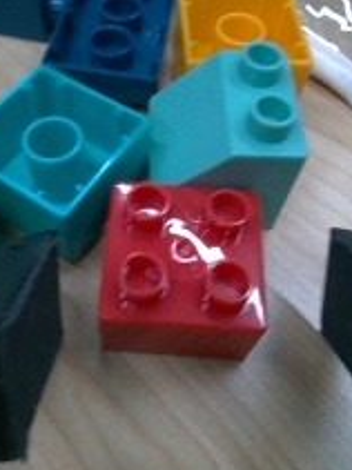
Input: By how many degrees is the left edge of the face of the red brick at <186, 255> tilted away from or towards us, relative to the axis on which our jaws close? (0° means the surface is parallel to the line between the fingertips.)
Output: Towards by 2°
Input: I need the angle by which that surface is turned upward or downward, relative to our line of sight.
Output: Up by 25°
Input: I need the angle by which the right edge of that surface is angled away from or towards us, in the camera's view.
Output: Away by 7°
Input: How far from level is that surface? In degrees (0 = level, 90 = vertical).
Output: 2°
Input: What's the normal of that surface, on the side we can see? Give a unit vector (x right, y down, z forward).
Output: [0.09, -0.46, -0.88]
